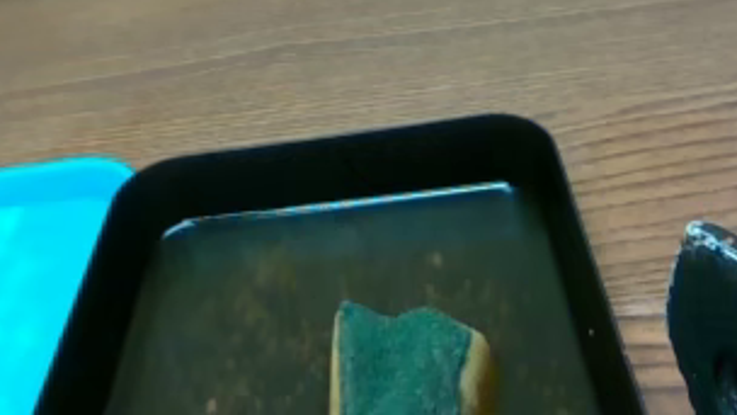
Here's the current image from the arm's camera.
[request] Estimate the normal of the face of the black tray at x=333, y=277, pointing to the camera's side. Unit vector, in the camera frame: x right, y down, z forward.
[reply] [-0.16, -0.71, -0.68]
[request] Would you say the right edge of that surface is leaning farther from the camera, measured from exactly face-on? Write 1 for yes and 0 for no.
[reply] 0
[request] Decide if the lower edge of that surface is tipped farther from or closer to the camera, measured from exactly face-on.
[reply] closer
